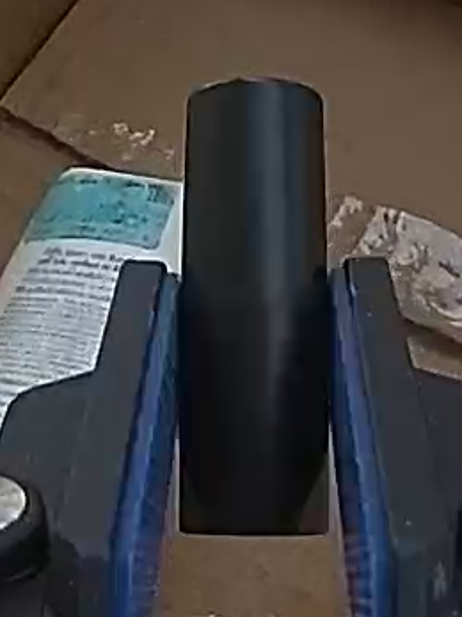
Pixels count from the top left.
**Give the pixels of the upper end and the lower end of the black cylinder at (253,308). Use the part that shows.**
(251,81) and (256,534)

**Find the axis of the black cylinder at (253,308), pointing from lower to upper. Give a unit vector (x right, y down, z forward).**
x=-0.01, y=-0.99, z=0.10

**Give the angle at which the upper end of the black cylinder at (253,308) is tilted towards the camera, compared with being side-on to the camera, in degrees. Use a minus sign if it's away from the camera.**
-6

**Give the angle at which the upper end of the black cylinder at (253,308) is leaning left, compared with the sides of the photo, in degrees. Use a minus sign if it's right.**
1

